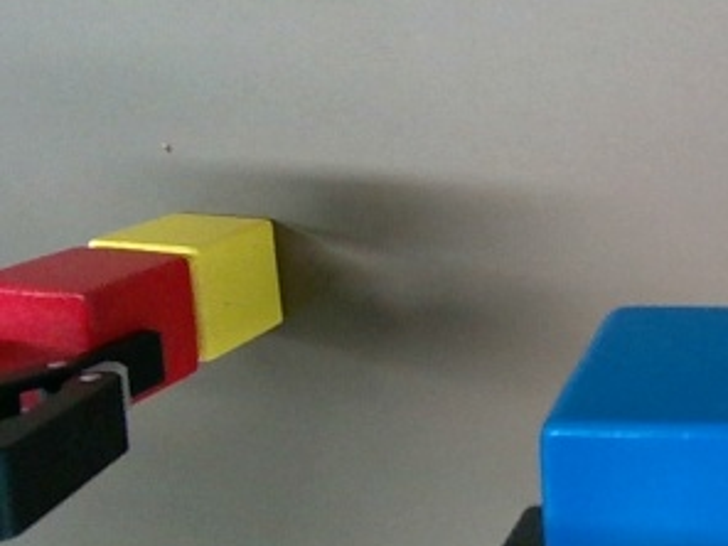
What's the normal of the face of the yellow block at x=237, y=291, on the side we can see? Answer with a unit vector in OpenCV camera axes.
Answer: x=0.85, y=0.06, z=-0.52
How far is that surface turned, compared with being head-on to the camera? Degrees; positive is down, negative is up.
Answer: 6
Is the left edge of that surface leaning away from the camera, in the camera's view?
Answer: No
